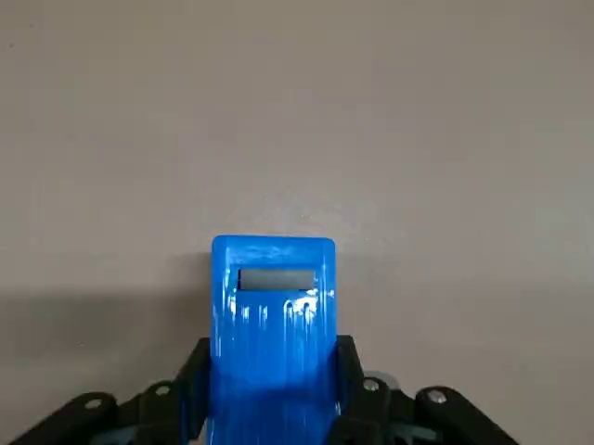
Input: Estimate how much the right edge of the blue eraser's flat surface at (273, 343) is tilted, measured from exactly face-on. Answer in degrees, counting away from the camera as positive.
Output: 3
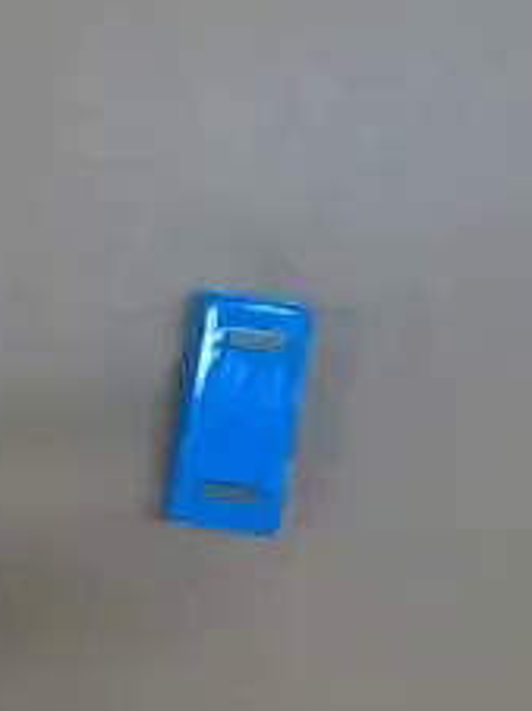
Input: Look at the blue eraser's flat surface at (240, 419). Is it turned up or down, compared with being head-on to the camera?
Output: down
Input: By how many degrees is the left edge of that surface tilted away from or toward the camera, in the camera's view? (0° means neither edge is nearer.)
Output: 2 degrees toward
